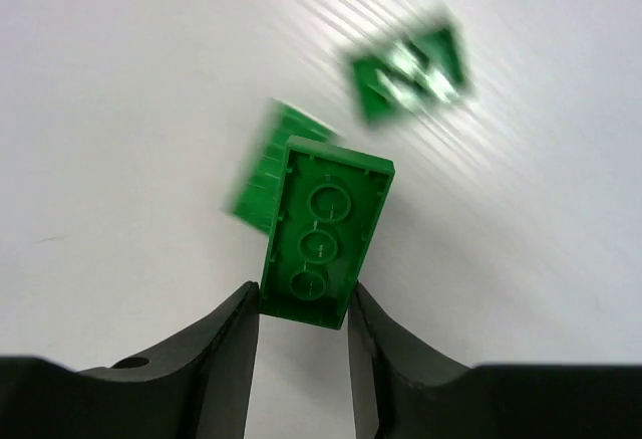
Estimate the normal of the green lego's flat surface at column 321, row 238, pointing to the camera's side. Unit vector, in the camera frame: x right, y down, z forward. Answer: x=-0.06, y=0.46, z=-0.89
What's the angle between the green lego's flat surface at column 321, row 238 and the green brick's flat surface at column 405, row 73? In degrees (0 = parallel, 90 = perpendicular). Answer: 16°
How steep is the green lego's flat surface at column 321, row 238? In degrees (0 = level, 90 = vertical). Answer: 16°
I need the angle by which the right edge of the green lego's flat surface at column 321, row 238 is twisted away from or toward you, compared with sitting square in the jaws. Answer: 3° toward
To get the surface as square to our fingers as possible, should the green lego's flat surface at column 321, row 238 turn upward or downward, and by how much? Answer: Turn it 19° down
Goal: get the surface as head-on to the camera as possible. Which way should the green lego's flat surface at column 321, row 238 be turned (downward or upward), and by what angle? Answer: Turn it 30° up
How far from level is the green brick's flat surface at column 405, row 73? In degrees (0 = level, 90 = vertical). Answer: 0°
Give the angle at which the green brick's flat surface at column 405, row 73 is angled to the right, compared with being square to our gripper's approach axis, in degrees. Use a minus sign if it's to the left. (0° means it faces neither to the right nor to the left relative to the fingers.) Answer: -11
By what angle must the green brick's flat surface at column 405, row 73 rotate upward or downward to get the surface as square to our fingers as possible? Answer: Turn it 35° down
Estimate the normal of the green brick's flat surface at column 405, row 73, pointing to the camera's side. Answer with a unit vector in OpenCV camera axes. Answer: x=-0.16, y=0.21, z=-0.96
